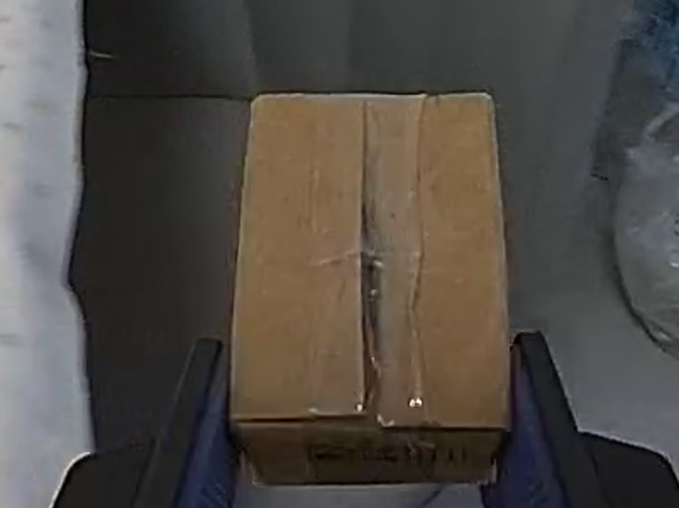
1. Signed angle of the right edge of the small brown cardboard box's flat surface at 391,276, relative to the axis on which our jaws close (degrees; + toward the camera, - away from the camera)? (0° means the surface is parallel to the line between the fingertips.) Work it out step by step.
Normal (right, down, forward): x=-0.04, y=-0.45, z=-0.89
Line between the fingertips: x=1.00, y=0.00, z=-0.02
Result: 1
